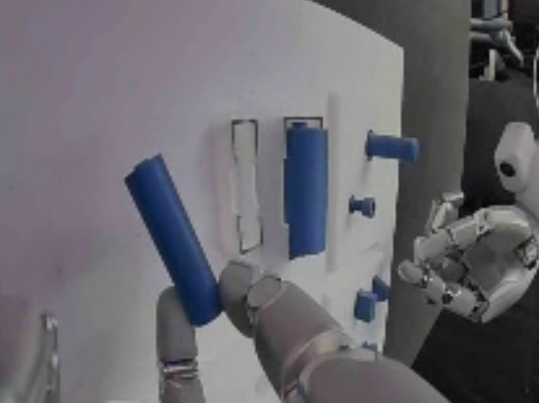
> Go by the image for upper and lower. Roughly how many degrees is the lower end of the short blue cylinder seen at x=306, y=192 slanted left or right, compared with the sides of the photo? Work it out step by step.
Ends: lower x=304, y=256; upper x=307, y=126
Result: 1 degree left
